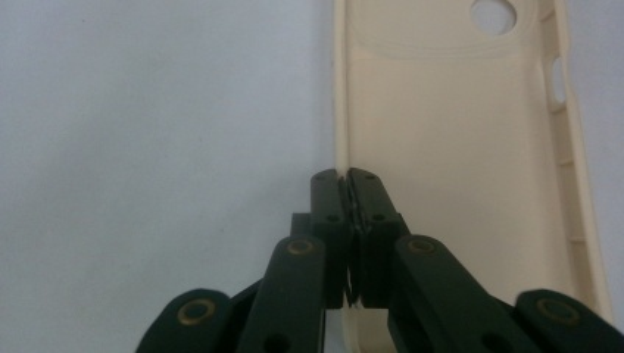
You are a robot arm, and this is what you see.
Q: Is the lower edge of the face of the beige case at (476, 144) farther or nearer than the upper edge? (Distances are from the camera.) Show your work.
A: Normal (right, down, forward): [0.03, -0.13, -0.99]
Result: Nearer
